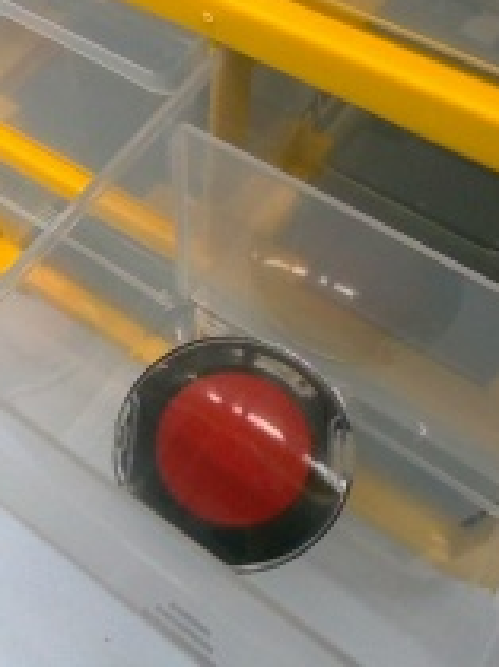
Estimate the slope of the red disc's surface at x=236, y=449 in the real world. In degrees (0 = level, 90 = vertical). 14 degrees.
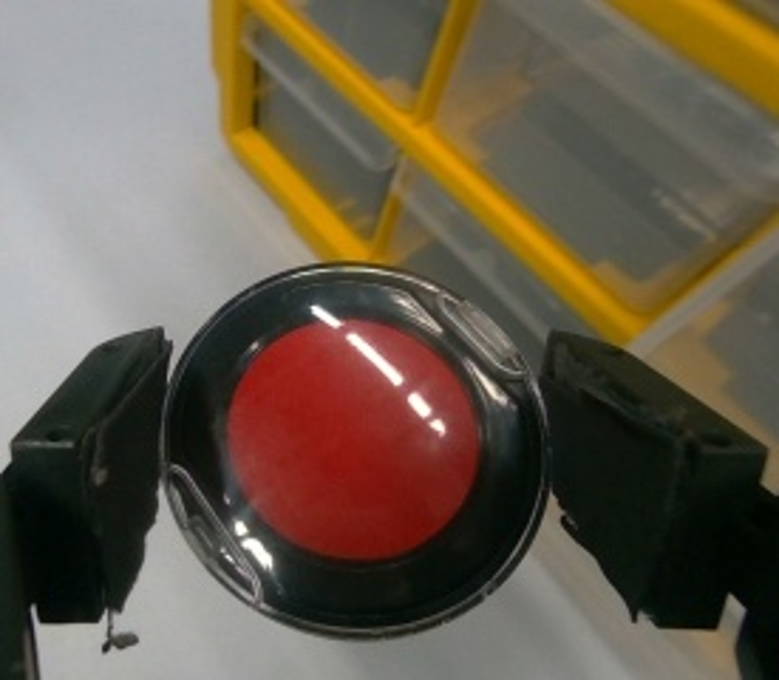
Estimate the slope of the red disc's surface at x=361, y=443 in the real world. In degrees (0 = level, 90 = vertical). 6 degrees.
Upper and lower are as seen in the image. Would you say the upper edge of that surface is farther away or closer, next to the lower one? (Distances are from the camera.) Farther away.
